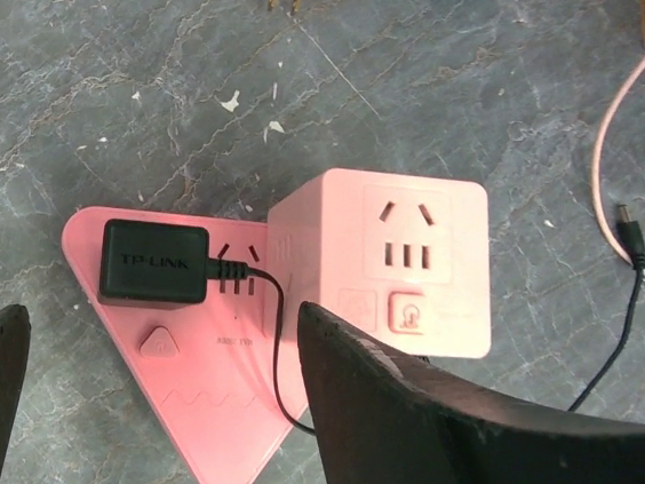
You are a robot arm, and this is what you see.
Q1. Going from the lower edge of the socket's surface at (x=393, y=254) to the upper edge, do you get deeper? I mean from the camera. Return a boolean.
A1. true

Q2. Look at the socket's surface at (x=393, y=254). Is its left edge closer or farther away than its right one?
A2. closer

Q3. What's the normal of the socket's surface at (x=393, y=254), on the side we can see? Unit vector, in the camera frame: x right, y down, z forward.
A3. (0.39, -0.16, -0.91)

